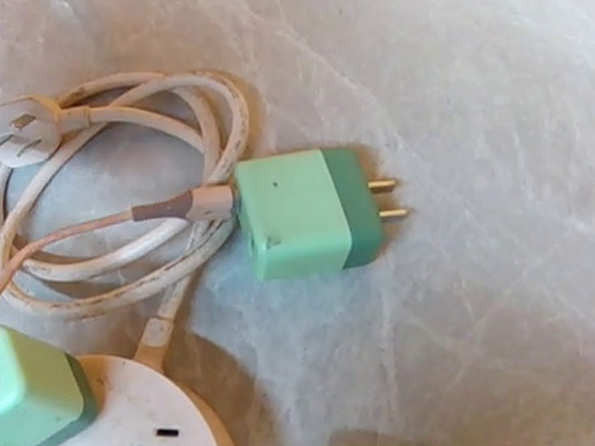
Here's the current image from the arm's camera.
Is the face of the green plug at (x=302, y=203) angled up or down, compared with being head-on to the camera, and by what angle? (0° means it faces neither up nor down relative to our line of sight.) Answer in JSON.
{"direction": "up", "degrees": 31}
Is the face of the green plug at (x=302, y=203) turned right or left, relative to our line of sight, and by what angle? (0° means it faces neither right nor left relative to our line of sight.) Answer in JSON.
{"direction": "right", "degrees": 2}
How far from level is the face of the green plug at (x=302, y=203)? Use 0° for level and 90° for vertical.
8°
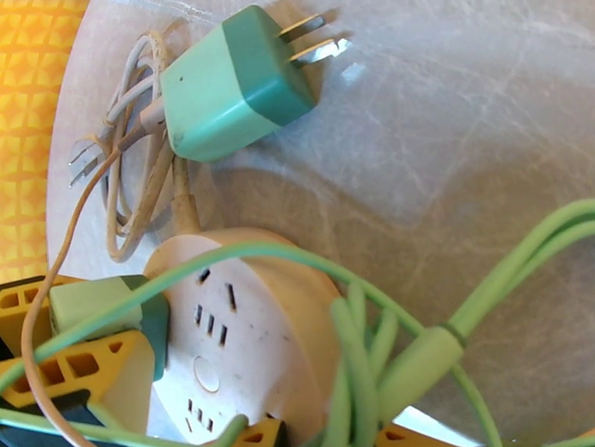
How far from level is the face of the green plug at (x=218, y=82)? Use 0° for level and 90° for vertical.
10°
